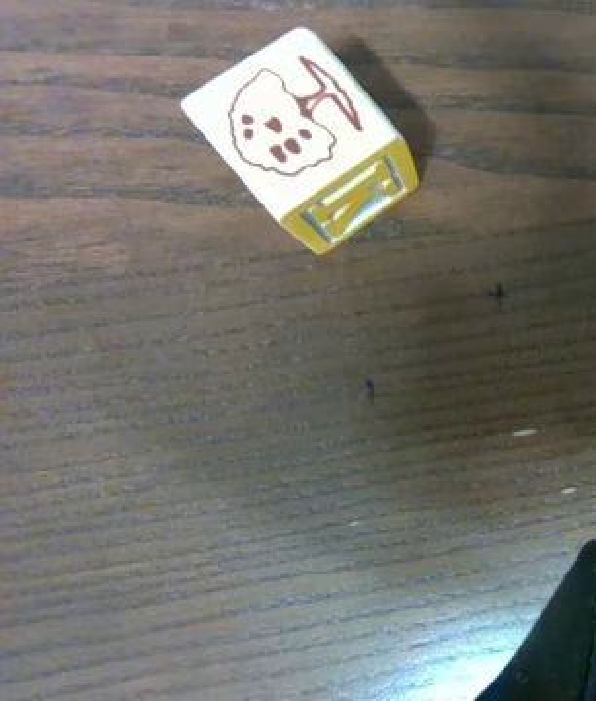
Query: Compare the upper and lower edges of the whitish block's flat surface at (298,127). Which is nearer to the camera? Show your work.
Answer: Normal (right, down, forward): (-0.30, -0.09, -0.95)
Result: Lower
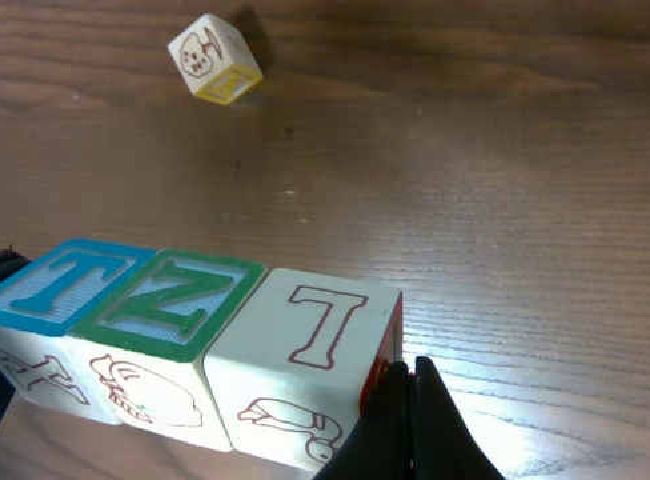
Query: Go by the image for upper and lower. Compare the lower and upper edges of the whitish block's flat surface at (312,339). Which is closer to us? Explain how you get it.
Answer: Normal (right, down, forward): (-0.08, -0.79, -0.60)
Result: Lower
